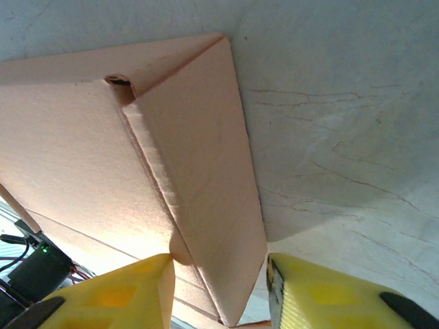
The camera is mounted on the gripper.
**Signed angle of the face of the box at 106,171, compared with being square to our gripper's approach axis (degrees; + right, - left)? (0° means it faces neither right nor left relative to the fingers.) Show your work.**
Normal (right, down, forward): (-0.47, 0.60, -0.65)
Fingers: (-0.01, -0.44, 0.90)
Result: -30

